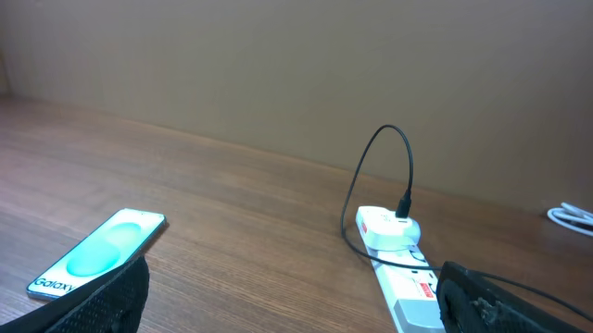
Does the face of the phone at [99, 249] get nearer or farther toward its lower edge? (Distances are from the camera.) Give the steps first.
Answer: Normal (right, down, forward): [0.10, -0.90, -0.43]
Result: Nearer
